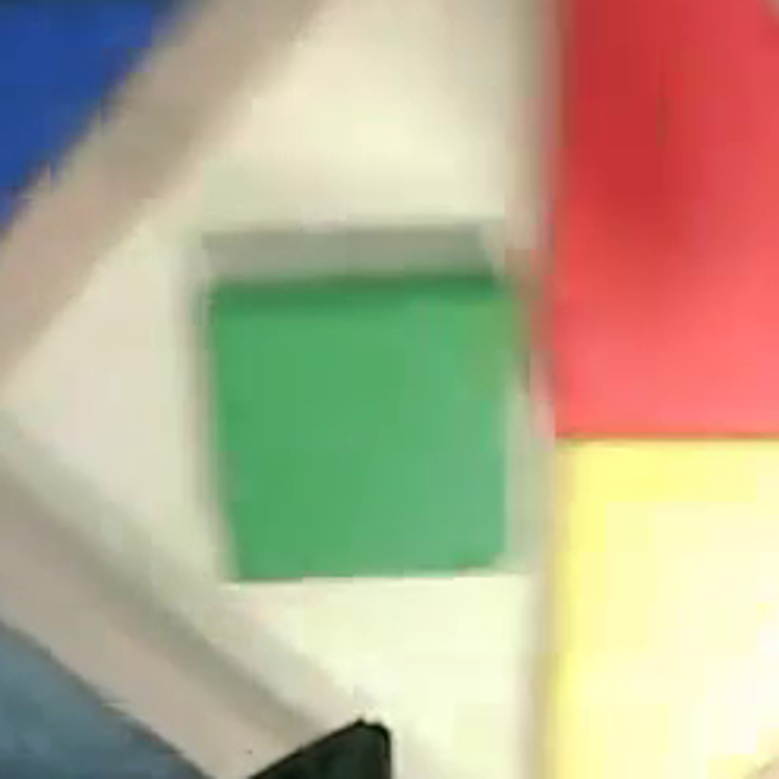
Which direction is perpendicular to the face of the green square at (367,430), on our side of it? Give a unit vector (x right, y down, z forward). x=-0.09, y=0.33, z=-0.94
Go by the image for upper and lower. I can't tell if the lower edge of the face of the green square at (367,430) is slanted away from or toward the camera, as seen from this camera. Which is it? Away
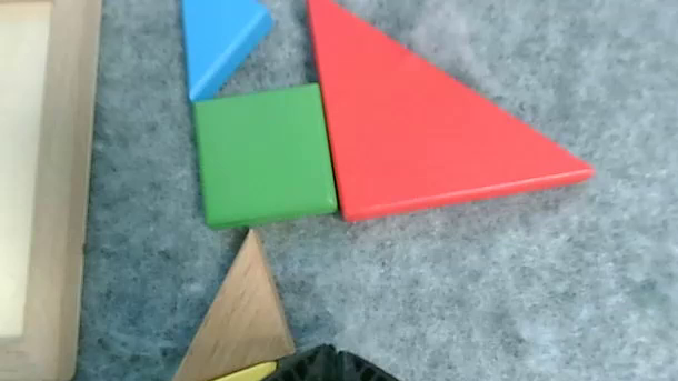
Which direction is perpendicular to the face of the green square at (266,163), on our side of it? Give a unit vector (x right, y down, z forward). x=-0.05, y=-0.29, z=-0.96
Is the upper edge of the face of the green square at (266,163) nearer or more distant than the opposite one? More distant
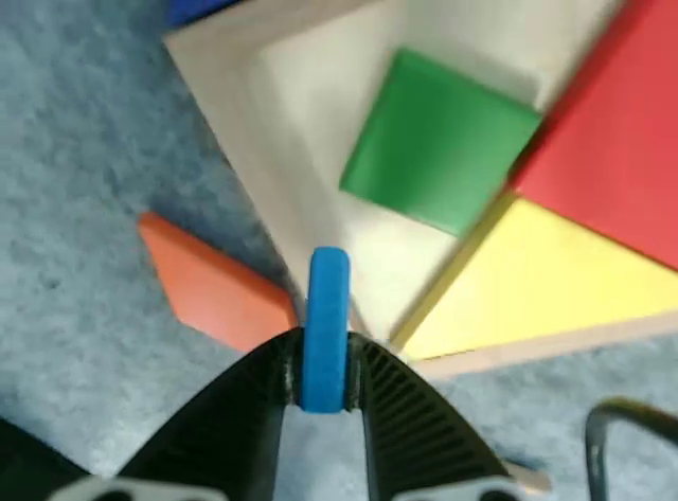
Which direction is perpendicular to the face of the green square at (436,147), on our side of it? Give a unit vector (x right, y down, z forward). x=-0.11, y=0.51, z=-0.85
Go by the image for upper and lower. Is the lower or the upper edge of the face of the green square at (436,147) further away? Lower
